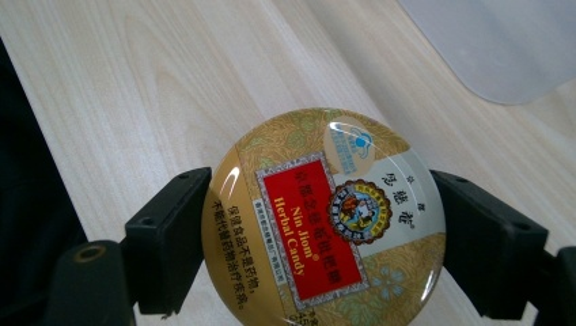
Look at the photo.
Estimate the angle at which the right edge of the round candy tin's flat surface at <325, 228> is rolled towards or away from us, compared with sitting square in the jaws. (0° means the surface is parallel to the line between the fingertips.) towards by 3°
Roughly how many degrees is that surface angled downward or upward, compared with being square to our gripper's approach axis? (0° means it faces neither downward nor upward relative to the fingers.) up by 27°
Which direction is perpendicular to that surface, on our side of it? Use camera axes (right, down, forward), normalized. [-0.04, -0.15, -0.99]
